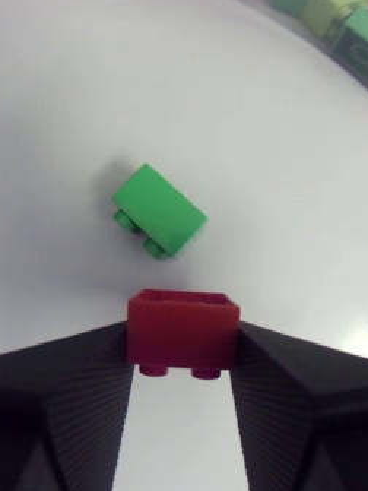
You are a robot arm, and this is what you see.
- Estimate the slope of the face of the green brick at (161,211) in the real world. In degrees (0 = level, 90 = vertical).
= 1 degree
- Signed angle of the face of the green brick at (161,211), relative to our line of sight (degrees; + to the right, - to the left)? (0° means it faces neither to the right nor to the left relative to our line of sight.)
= -6
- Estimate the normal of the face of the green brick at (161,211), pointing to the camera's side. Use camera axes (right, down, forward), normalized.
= (-0.04, -0.08, -1.00)
